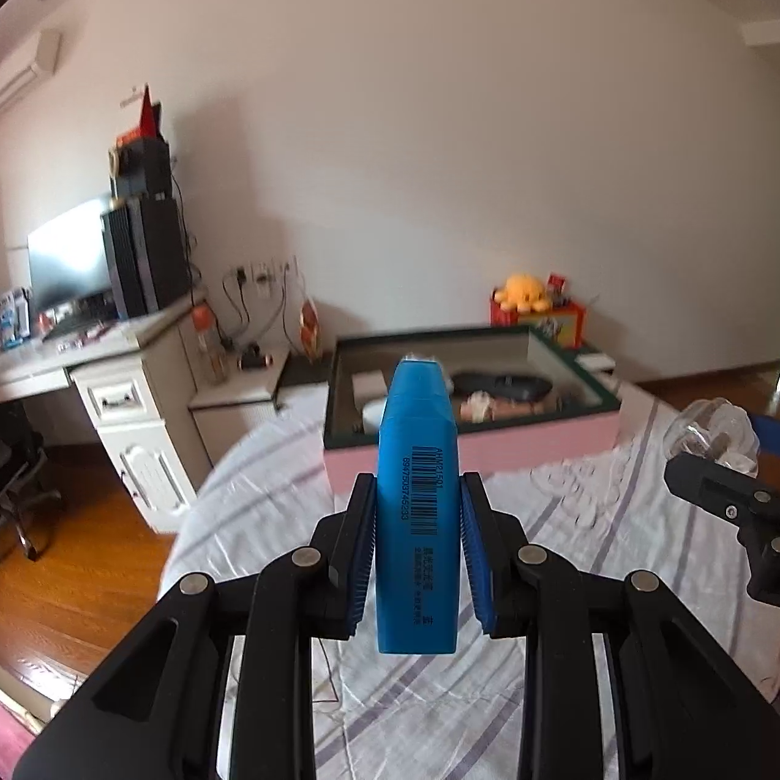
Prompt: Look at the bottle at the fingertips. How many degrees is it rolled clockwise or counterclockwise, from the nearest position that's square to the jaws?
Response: 0°

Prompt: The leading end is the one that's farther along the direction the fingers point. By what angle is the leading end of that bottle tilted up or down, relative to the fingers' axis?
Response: 47° up

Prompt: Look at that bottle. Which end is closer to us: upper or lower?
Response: the lower end

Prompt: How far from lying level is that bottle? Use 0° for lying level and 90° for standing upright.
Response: 35°

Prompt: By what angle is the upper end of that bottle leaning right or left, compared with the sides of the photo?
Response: 0°

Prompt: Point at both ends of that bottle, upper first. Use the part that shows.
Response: (417, 358) and (417, 653)

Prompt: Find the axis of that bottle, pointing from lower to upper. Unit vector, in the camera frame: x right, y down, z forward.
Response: x=0.03, y=-0.89, z=0.46

